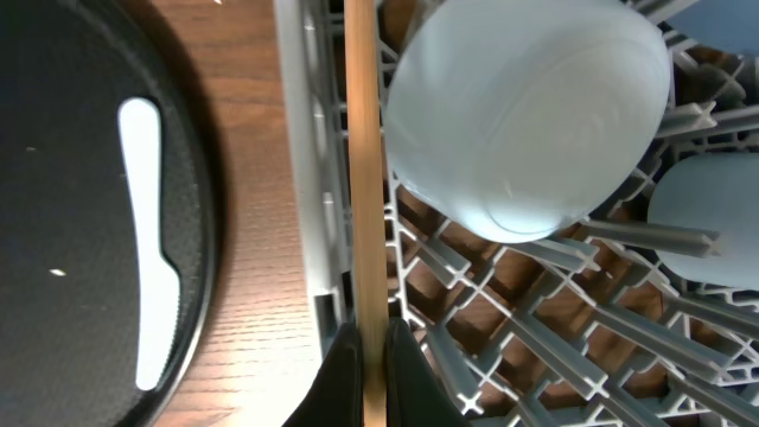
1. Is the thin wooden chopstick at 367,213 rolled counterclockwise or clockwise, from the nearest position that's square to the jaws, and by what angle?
Counterclockwise by 3 degrees
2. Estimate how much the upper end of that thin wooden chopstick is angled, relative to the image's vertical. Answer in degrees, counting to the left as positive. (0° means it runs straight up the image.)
2
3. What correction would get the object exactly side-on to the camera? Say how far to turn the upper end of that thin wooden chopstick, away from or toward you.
Turn it away from me by 4 degrees
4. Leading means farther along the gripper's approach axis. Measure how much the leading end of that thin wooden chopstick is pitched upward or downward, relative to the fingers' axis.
Upward by 68 degrees
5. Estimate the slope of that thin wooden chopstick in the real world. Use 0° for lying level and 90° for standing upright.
0 degrees
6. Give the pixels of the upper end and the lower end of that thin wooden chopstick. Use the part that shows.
359,0 and 375,426
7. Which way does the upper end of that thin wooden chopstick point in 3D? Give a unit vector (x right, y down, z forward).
(-0.04, -1.00, -0.05)
